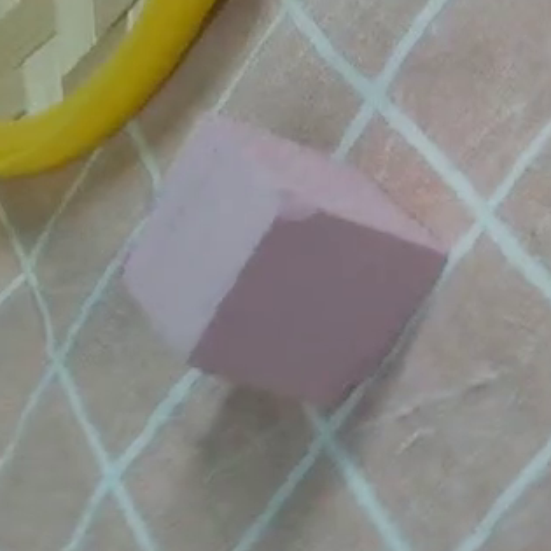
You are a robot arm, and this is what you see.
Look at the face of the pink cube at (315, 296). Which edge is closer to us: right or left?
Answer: the left edge
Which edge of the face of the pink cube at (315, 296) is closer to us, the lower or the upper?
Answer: the upper edge
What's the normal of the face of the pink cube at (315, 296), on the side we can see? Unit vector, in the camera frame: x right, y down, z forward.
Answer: [0.37, 0.51, -0.77]
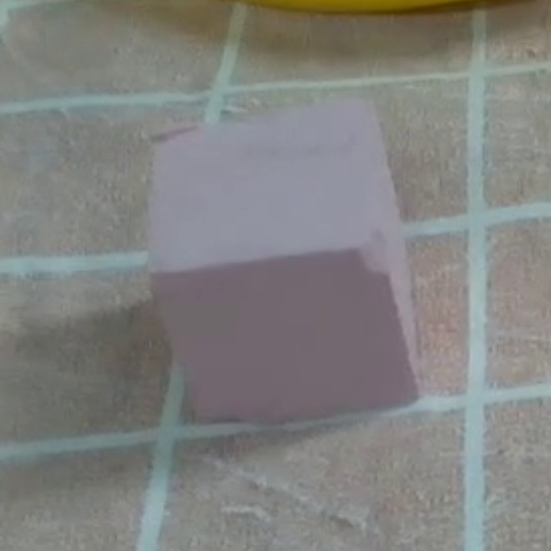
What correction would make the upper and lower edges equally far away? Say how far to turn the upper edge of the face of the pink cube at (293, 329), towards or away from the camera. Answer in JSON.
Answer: {"turn": "away", "degrees": 44}
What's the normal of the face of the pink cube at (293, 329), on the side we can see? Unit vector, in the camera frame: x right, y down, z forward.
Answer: [-0.04, 0.68, -0.73]
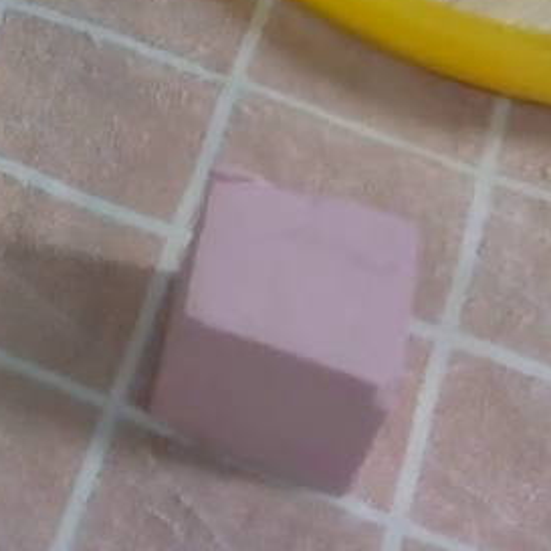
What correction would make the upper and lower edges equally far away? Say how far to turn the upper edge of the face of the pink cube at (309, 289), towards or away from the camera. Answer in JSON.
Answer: {"turn": "towards", "degrees": 35}
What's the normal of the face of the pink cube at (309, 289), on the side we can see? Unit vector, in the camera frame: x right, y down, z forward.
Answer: [0.24, -0.57, -0.79]
